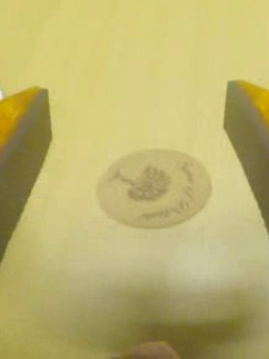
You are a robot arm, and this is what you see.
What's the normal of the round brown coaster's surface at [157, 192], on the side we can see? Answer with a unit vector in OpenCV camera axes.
[-0.16, -0.40, -0.90]
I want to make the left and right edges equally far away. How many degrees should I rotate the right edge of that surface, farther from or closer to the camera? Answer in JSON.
{"turn": "farther", "degrees": 7}
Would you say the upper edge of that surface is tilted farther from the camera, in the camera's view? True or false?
true
